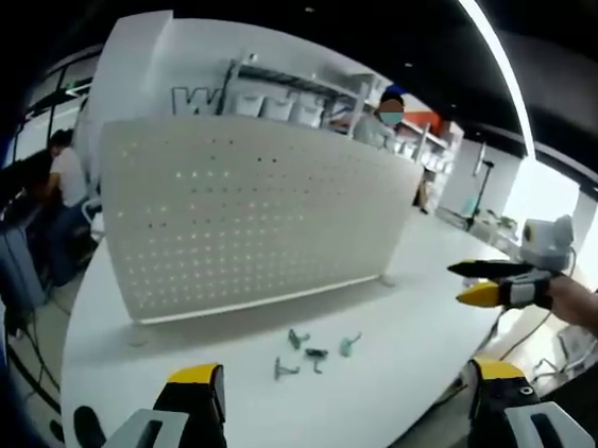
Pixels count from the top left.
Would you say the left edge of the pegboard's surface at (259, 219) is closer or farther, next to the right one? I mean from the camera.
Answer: Closer
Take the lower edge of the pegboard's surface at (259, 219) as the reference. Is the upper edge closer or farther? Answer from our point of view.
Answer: Closer
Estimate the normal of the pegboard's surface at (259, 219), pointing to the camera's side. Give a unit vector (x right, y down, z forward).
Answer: (0.44, 0.40, -0.80)
